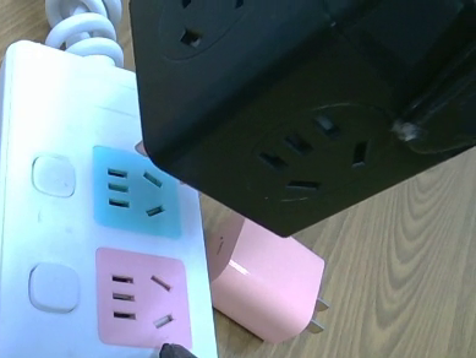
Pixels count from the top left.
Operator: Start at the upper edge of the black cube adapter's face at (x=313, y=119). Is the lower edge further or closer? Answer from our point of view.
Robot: further
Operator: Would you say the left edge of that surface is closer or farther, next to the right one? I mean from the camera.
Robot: closer
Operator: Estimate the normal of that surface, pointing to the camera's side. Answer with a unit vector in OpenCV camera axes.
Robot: [0.14, 0.78, -0.60]
